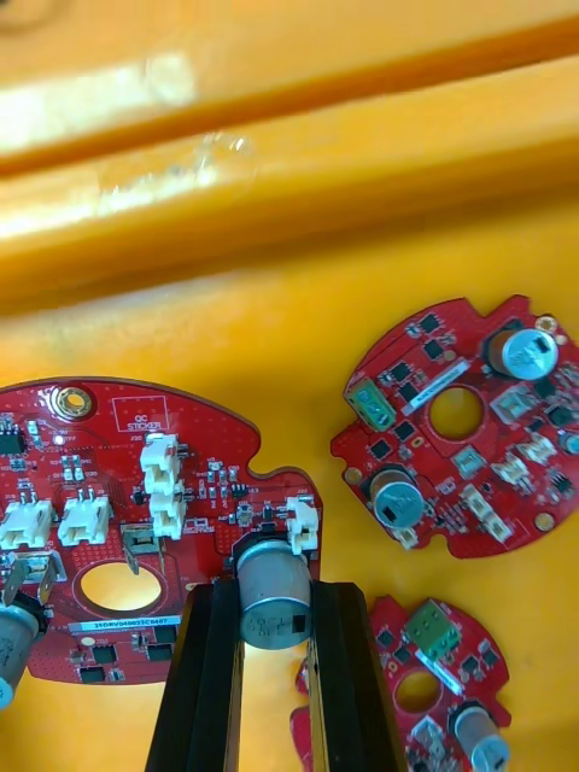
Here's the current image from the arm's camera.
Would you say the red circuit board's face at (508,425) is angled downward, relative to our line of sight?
Yes.

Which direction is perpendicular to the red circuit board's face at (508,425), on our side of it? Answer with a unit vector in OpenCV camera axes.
[-0.08, 0.11, -0.99]

